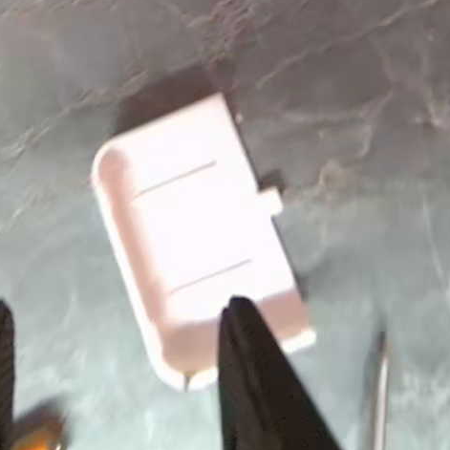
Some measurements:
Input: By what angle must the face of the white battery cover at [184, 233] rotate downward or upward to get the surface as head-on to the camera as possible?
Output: Turn it upward by 18°
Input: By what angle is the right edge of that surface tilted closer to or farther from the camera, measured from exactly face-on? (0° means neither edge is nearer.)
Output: Farther from the camera by 2°
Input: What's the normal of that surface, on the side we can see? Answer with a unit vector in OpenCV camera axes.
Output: [0.10, 0.30, -0.95]
